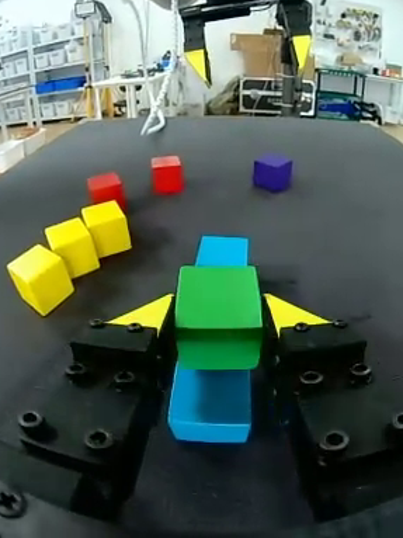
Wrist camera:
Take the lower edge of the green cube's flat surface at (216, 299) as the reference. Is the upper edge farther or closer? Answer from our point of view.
Farther.

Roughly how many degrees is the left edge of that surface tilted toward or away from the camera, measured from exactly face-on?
Away from the camera by 1 deg.

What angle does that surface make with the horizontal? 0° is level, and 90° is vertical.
1 deg.

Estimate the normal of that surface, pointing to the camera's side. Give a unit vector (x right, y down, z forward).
(-0.04, -0.74, -0.67)

